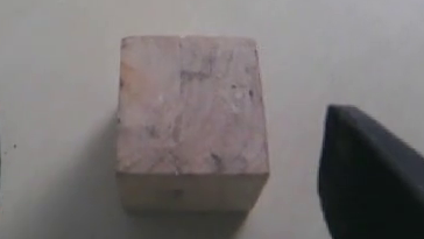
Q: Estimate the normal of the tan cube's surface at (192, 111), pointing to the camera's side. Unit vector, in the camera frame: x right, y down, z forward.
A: (0.09, -0.38, -0.92)
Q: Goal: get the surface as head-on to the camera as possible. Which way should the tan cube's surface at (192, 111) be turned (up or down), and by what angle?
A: Turn it 23 degrees down.
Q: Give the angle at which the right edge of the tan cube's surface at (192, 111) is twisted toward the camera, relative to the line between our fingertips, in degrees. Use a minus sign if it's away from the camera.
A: 0
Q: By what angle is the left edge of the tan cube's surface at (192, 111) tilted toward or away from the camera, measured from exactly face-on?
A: 4 degrees toward the camera.
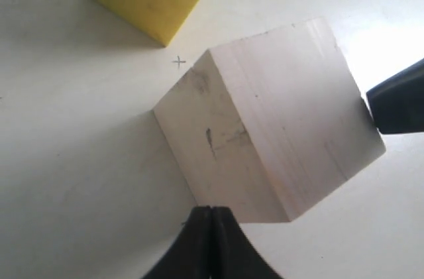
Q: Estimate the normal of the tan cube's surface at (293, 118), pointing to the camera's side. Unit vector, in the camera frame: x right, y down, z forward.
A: (0.43, -0.25, -0.87)
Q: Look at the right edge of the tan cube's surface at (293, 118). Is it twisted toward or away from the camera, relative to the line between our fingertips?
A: Away from the camera.
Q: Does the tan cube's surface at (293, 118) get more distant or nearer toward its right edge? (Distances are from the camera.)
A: More distant.
